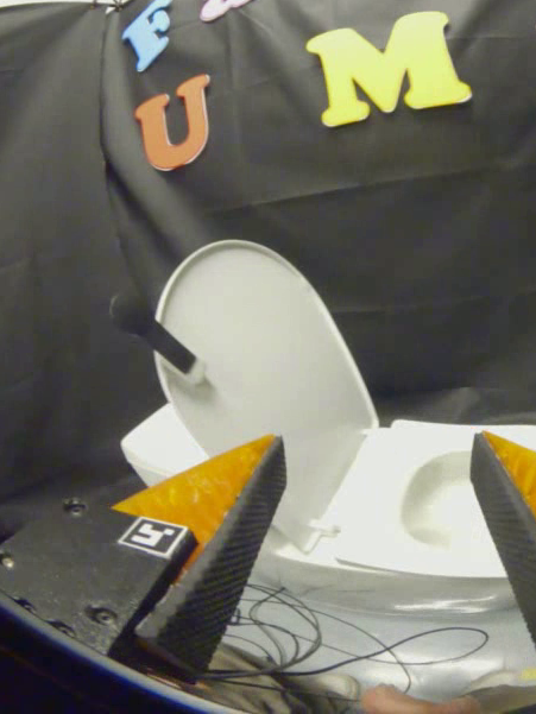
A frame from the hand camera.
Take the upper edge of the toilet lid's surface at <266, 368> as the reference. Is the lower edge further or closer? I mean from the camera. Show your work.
Normal (right, down, forward): (0.77, -0.16, -0.62)
Result: Closer
